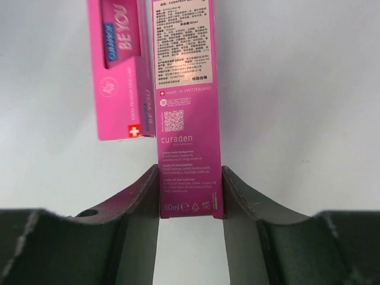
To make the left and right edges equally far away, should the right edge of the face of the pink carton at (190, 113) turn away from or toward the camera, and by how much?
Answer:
turn it away from the camera by 12°
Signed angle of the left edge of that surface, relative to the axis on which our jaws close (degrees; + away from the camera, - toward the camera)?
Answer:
11
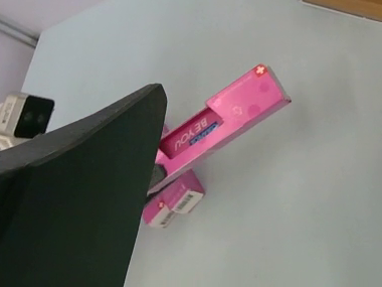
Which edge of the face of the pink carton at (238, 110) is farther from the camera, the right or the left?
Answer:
left
